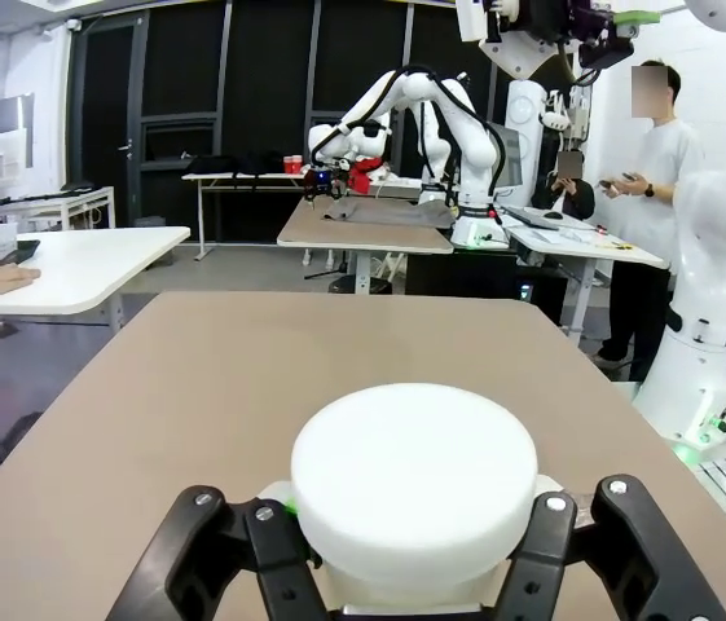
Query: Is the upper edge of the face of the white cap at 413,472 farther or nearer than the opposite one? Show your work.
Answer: Normal (right, down, forward): [-0.07, -0.90, -0.44]
Result: Farther.
